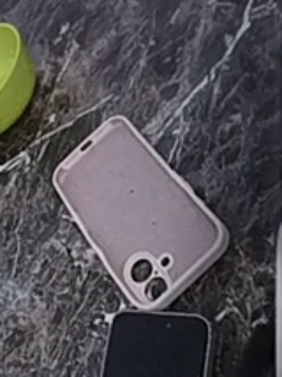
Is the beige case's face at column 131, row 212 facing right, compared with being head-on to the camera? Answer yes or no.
No
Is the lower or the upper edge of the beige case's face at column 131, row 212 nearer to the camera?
The lower edge
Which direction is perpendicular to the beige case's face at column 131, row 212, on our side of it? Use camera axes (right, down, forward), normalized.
x=-0.53, y=-0.43, z=-0.73
